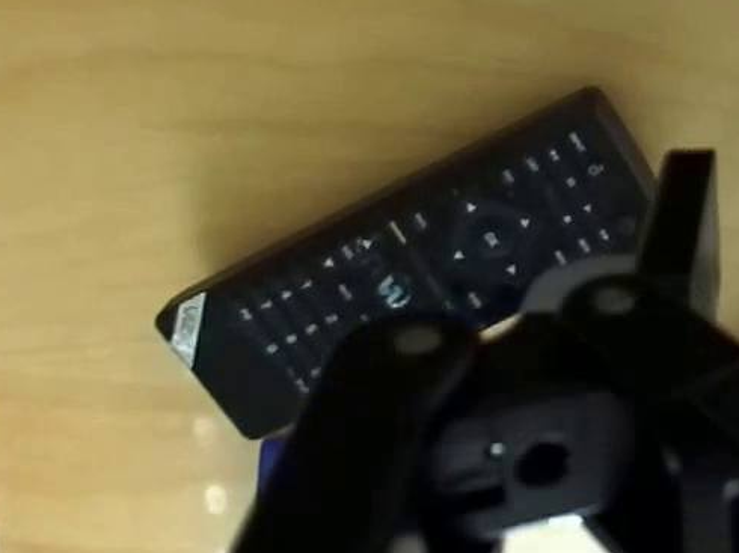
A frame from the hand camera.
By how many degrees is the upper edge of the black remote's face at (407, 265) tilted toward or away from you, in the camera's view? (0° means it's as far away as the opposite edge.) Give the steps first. Normal (right, down, forward): (-0.29, 0.46, -0.84)
Result: Toward me by 28°
